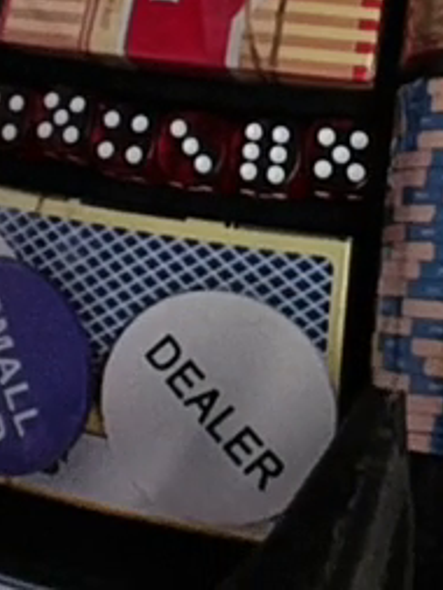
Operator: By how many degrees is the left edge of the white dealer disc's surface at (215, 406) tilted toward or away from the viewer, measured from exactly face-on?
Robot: Away by 14°
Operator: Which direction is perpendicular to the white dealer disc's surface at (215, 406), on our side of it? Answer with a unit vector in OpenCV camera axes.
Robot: (-0.23, -0.02, -0.97)
